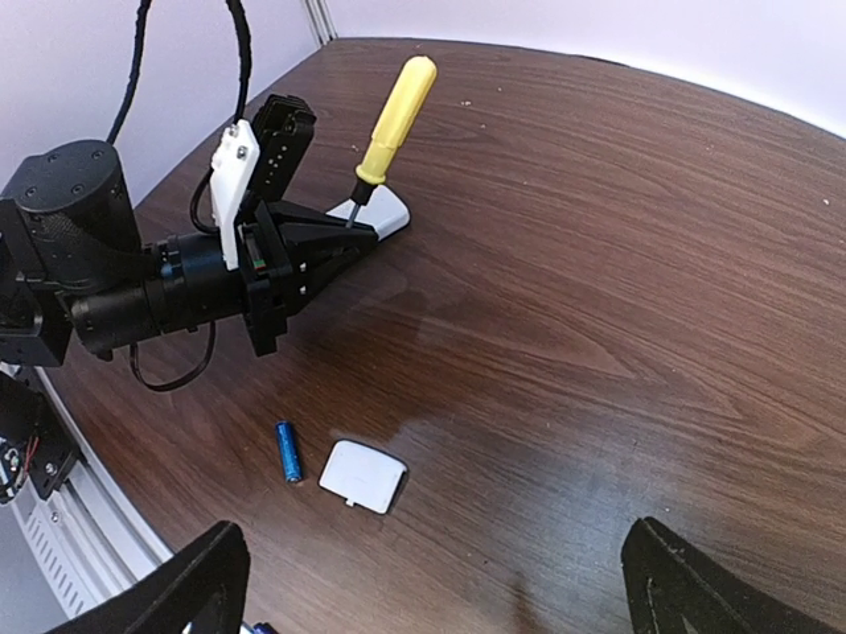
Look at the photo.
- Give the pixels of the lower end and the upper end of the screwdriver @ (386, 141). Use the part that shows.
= (348, 227) and (428, 57)
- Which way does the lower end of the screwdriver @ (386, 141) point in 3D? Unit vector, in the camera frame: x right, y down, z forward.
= (-0.42, 0.66, 0.62)
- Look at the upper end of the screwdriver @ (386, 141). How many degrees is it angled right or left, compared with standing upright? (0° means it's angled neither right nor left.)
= right by 38 degrees
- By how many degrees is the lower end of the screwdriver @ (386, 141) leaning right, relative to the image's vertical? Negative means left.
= -25
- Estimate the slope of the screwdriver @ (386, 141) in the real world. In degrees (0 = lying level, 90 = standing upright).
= 52 degrees
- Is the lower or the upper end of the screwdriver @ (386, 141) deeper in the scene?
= lower
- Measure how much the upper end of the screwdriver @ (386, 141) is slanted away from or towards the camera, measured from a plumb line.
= away by 6 degrees
